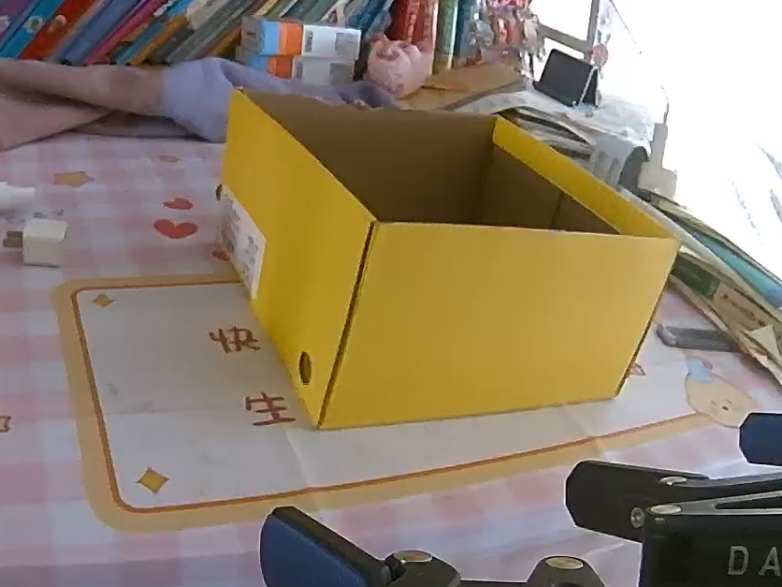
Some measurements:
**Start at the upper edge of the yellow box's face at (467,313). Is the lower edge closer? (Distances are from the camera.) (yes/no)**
No

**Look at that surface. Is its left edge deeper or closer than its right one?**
Closer

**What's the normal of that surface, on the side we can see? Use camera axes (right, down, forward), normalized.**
x=0.44, y=0.52, z=-0.73

